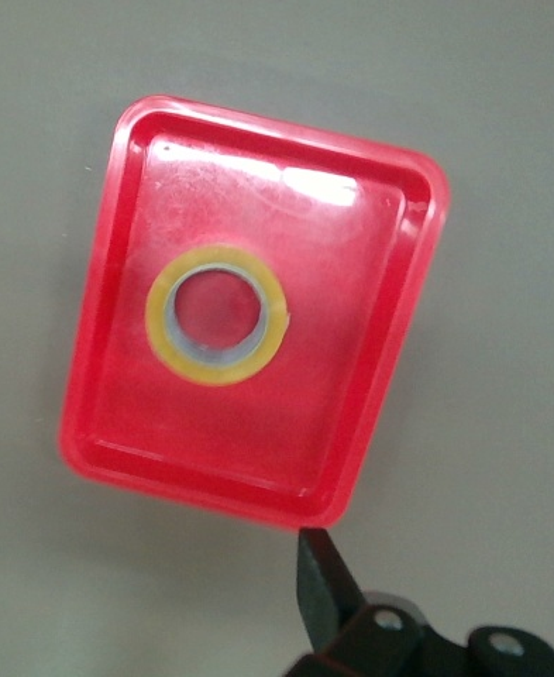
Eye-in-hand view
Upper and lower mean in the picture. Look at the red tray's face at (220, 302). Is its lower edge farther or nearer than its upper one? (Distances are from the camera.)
Farther.
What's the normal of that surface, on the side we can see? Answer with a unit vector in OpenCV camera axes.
x=0.08, y=0.23, z=-0.97
